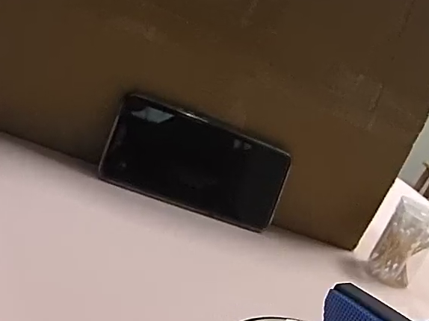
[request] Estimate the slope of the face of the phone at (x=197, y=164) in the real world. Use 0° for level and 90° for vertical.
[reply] 76°.
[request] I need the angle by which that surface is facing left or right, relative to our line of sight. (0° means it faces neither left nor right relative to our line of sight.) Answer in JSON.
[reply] {"direction": "right", "degrees": 17}
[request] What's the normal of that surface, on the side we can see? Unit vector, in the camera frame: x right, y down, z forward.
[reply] x=0.32, y=0.12, z=-0.94
